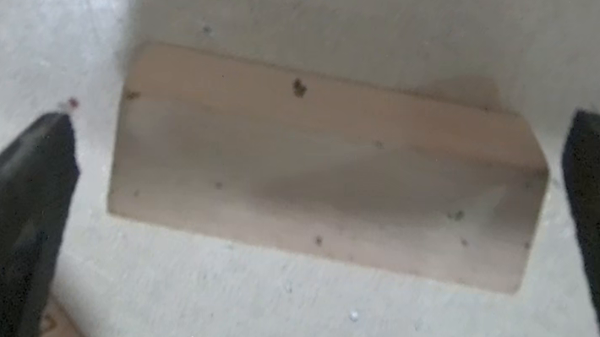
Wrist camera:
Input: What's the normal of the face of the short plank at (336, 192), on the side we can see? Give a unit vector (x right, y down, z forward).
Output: x=-0.02, y=0.62, z=-0.78
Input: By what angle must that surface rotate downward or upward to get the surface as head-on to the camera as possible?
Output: turn it up by 40°
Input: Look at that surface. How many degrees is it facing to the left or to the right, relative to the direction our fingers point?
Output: 0°
